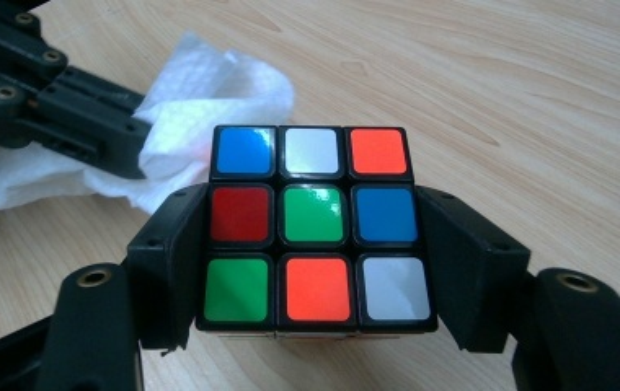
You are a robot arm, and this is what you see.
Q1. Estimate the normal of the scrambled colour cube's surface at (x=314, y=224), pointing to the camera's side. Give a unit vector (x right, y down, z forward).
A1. (0.10, -0.41, -0.91)

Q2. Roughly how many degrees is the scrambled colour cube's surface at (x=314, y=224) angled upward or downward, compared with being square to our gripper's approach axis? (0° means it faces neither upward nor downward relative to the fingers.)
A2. 42° up

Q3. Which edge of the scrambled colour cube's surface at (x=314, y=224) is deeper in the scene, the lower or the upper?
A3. upper

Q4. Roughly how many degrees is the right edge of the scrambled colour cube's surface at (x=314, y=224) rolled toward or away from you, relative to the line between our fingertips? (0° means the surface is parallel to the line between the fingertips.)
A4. 0°

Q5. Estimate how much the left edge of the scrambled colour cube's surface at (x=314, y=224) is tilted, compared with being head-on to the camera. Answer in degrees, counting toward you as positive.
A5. 7

